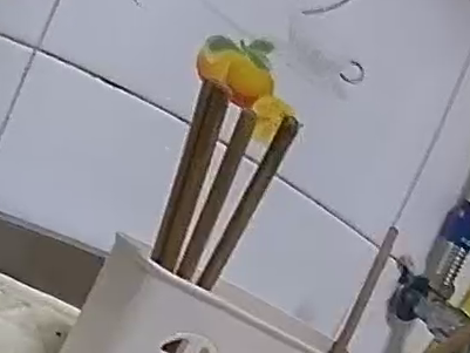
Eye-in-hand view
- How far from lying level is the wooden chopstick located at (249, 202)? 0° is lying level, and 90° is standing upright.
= 65°
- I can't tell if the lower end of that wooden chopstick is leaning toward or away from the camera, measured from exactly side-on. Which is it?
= away
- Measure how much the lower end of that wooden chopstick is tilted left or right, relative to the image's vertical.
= 28° left
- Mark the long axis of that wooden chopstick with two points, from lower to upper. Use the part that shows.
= (203, 288) and (293, 117)
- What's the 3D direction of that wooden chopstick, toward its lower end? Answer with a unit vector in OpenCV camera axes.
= (-0.43, 0.81, 0.40)
